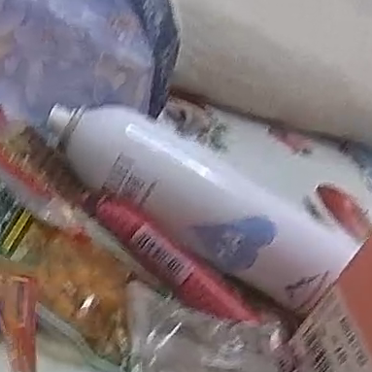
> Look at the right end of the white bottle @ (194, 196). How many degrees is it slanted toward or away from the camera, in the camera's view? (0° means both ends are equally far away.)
4° away from the camera
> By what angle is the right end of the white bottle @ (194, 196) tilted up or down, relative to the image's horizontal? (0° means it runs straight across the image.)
33° down
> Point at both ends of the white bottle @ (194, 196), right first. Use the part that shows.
(332, 288) and (52, 109)
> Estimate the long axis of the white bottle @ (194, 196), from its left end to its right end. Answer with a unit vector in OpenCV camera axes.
[0.84, 0.53, 0.05]
